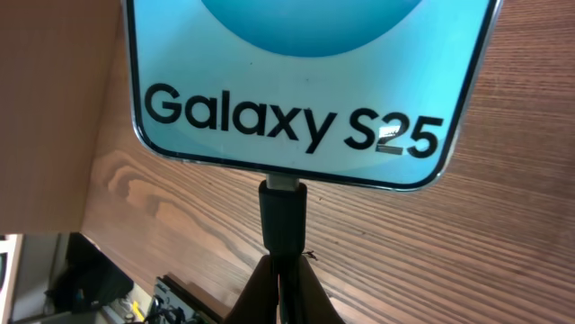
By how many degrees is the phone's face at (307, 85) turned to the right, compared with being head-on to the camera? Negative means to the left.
-3
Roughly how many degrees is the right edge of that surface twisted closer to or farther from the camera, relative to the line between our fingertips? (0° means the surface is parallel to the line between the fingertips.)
7° closer
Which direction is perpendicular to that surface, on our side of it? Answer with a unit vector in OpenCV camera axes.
[-0.11, 0.30, -0.95]
